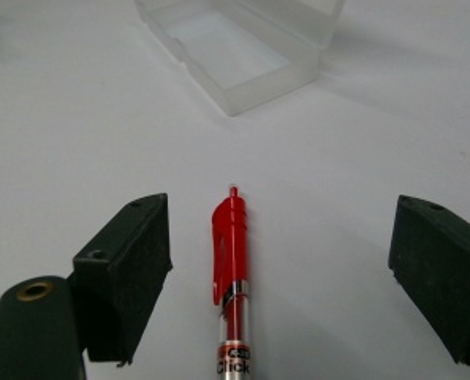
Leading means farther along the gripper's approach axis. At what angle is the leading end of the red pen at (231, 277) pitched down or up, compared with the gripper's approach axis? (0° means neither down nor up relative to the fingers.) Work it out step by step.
Ends: upper (227, 187); lower (236, 379)
Axis, lower to upper (right, down, forward): (-0.05, -0.74, 0.67)
Fingers: (0.03, -0.31, 0.95)
Result: Up by 30°
